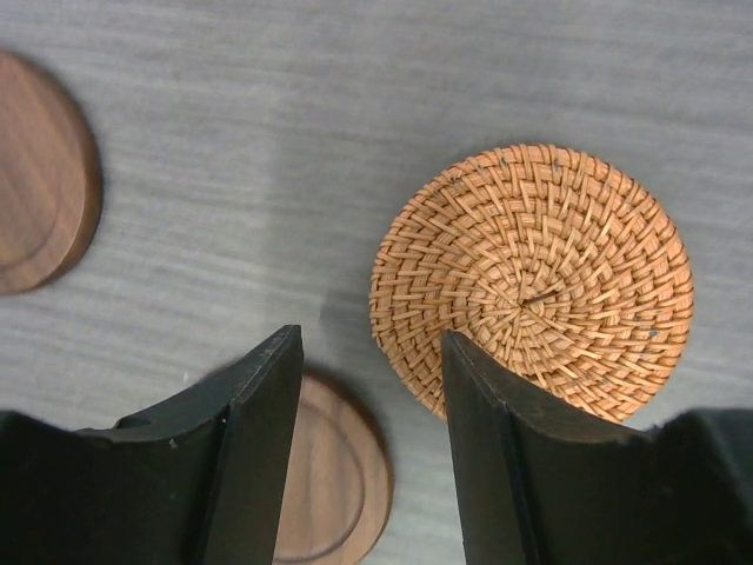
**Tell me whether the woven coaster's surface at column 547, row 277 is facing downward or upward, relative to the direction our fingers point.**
upward

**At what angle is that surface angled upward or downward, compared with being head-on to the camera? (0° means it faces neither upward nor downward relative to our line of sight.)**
10 degrees downward

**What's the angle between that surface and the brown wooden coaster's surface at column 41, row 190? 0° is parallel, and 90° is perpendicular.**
1 degree

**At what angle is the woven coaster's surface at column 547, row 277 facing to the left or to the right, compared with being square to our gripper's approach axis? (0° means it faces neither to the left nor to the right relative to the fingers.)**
14 degrees to the left

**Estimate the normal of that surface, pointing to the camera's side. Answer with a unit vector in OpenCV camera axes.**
x=-0.18, y=0.18, z=-0.97

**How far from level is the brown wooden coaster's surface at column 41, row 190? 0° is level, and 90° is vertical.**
1 degree

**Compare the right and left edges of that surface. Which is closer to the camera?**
the right edge

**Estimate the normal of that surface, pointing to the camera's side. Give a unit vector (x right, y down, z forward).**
x=-0.18, y=0.15, z=-0.97

